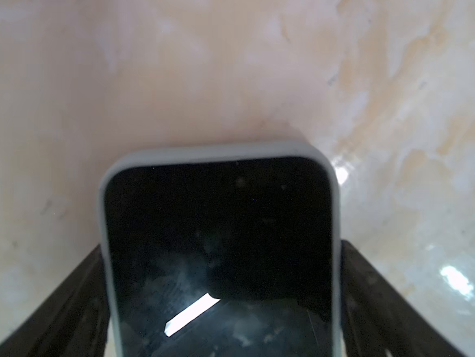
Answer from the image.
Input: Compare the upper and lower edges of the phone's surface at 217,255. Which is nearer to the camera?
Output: The upper edge.
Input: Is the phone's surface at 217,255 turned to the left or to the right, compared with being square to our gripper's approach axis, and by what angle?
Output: 0°.
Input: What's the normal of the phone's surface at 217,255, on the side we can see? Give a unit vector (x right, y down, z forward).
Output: [0.06, 0.34, -0.94]
